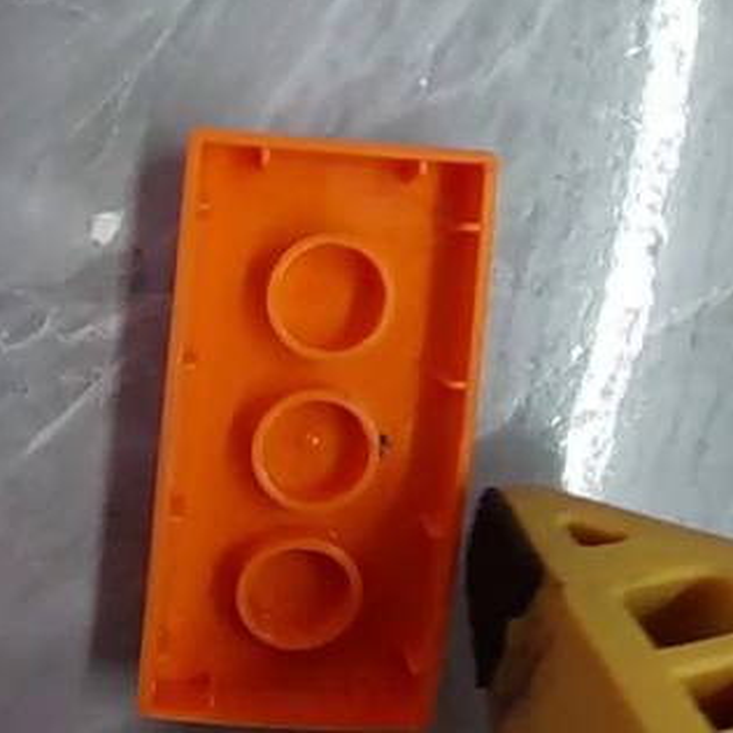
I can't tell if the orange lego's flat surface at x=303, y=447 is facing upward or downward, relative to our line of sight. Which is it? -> Down.
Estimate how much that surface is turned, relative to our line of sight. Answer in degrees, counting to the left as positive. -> -3
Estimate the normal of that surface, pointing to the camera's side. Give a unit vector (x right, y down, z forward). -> x=0.11, y=0.10, z=-0.99
